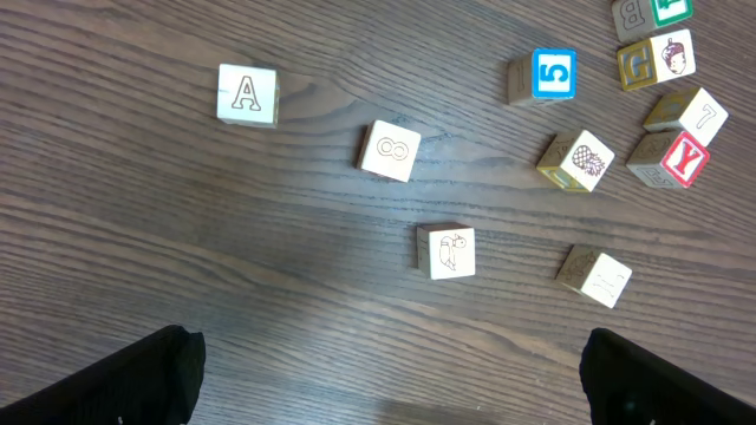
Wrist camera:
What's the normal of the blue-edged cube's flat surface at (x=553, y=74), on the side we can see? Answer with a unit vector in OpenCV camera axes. [0.14, 0.06, -0.99]
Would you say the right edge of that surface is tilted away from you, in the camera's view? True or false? true
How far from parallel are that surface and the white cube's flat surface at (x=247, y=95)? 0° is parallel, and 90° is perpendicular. 3°
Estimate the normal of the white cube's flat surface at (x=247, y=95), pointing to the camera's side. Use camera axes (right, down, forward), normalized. [0.14, 0.11, -0.98]
